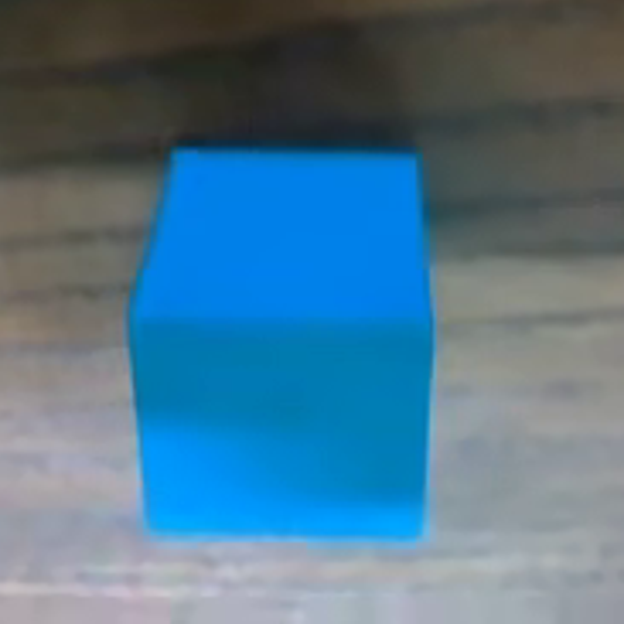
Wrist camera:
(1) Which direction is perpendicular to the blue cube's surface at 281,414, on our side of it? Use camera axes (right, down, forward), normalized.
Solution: (-0.05, 0.59, -0.80)
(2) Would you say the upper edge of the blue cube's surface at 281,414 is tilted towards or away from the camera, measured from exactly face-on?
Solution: Towards
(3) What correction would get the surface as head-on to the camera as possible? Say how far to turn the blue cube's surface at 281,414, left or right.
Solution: Turn it right by 6 degrees
